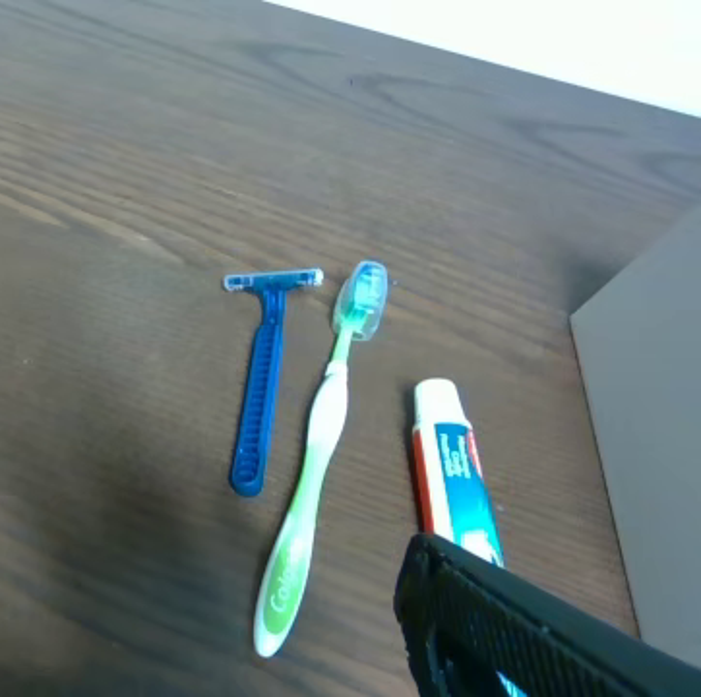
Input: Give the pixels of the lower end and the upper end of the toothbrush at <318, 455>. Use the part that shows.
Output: <265, 656> and <367, 260>
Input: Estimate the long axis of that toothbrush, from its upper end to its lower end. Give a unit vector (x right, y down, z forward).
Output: x=-0.16, y=0.68, z=-0.71
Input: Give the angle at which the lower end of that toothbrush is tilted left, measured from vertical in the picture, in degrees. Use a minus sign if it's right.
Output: 14
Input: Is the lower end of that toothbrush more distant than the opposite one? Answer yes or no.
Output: No.
